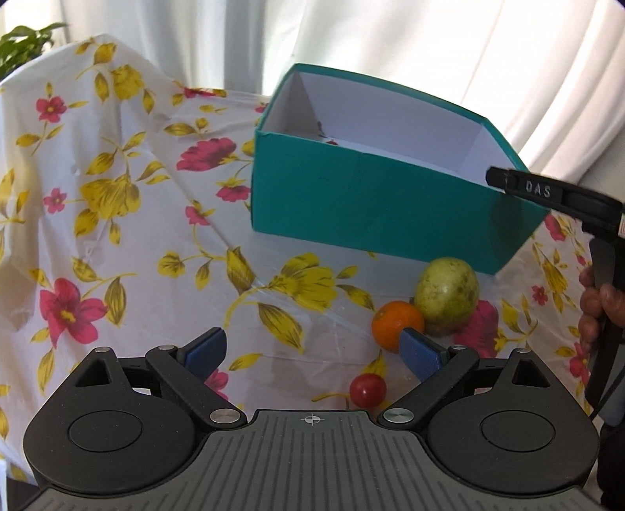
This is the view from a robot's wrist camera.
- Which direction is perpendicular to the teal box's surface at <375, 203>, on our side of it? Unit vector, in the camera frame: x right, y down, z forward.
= x=-0.09, y=0.79, z=-0.60
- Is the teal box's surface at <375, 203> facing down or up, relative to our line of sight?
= down
